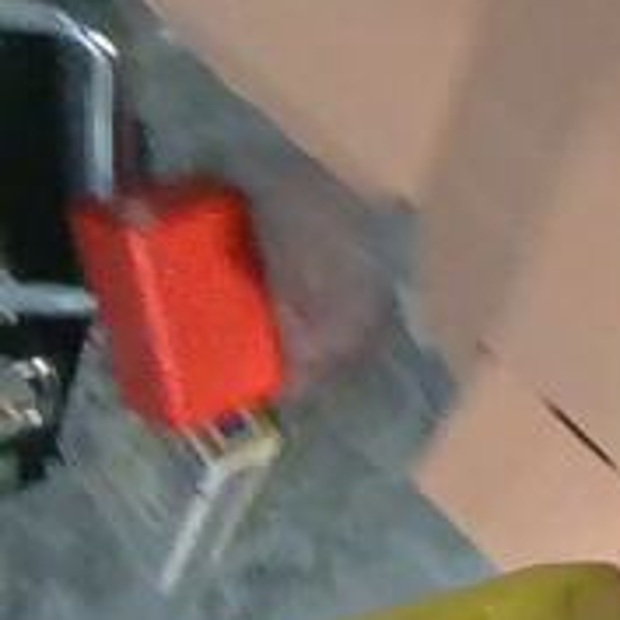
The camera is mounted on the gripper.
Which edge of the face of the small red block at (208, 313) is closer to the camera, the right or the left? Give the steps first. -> Normal (right, down, forward): [0.52, 0.27, -0.81]
Result: left
